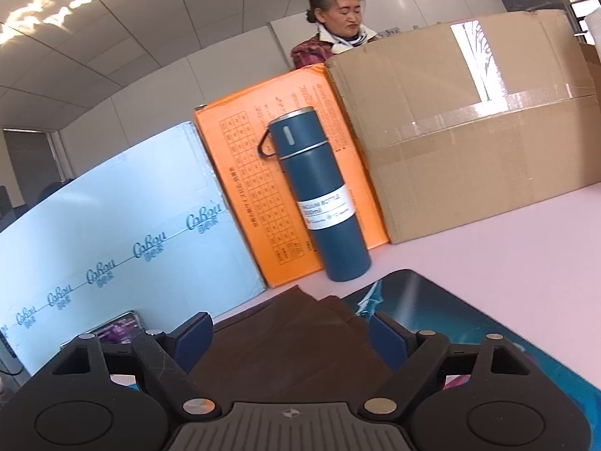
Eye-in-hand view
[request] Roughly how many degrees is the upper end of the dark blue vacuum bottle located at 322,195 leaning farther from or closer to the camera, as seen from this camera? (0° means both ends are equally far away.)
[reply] 13° closer to the camera
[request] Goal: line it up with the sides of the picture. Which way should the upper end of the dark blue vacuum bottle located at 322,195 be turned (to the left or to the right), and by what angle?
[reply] Turn it 20° to the right
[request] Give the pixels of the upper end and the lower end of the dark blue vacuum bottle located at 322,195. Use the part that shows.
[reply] 291,112 and 351,279
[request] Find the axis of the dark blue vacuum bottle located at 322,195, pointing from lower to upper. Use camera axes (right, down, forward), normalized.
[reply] [-0.35, -0.90, -0.28]
